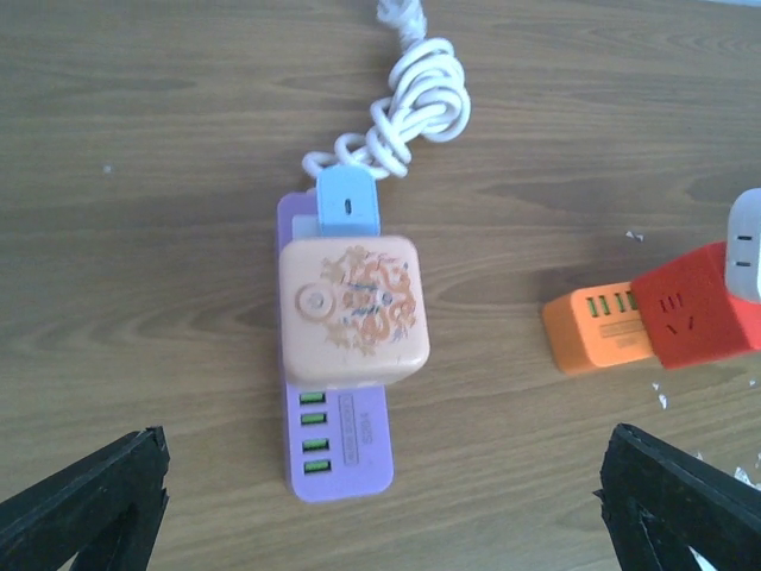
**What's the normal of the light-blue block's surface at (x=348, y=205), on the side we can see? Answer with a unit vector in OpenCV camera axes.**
x=0.11, y=-0.30, z=-0.95

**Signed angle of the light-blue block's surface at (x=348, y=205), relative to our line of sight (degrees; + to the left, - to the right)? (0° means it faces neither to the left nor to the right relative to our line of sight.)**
-3

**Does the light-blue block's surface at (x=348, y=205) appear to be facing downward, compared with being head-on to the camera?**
No

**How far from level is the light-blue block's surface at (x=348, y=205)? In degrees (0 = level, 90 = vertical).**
9°

